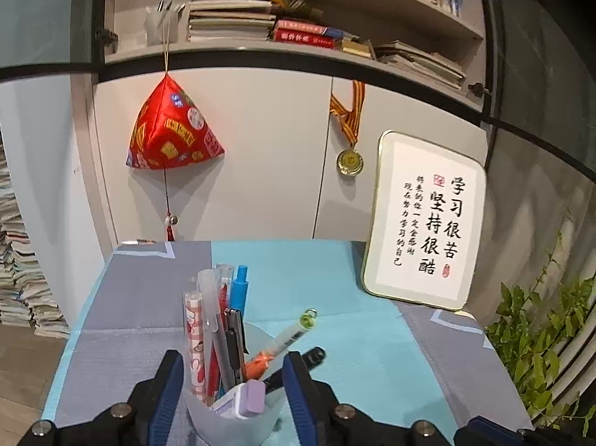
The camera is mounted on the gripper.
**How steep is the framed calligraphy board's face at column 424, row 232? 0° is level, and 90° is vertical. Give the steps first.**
Normal (right, down, forward): [-0.02, 0.00, -1.00]
Up: [0.14, -0.89, -0.43]
Result: 65°

